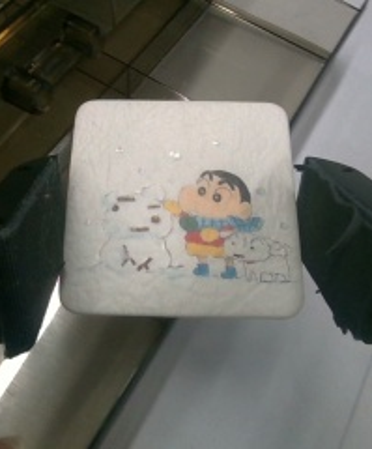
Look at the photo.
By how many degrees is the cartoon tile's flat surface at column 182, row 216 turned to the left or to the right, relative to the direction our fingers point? 2° left
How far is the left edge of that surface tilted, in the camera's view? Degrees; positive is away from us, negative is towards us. -3
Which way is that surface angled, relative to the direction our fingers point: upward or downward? up
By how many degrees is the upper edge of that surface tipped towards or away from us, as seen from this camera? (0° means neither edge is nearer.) 17° away
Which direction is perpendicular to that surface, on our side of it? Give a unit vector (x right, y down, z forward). (0.05, -0.27, -0.96)
